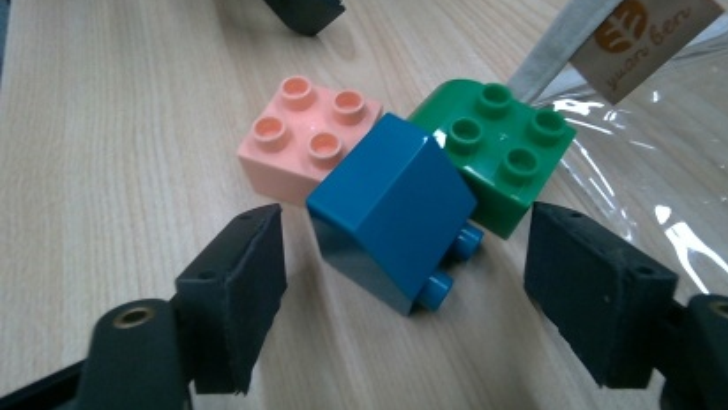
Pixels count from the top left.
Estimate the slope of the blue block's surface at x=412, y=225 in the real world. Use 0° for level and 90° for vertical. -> 46 degrees
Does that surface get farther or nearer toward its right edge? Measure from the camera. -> Farther
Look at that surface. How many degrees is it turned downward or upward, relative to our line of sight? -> Down by 6 degrees
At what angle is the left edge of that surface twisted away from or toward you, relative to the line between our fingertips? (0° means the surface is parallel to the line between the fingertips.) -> Toward by 33 degrees
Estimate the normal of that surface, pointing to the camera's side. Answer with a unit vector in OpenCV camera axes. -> (0.53, 0.04, -0.85)
